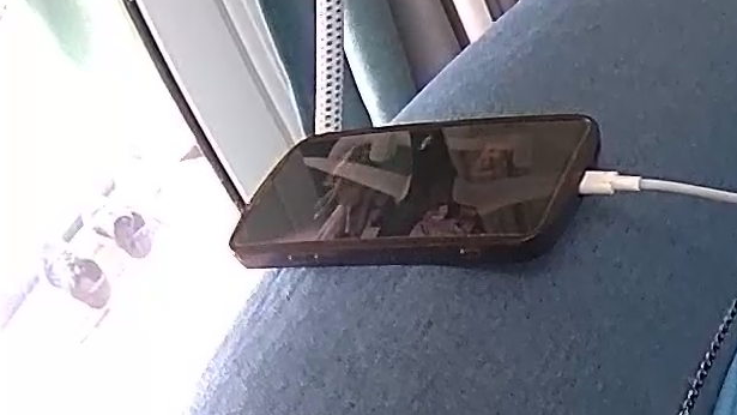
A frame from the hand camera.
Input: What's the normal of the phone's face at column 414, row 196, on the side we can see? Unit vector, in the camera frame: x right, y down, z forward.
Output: x=-0.39, y=-0.73, z=-0.56
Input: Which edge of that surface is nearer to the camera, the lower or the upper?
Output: the lower edge
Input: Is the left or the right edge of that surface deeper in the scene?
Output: the left edge
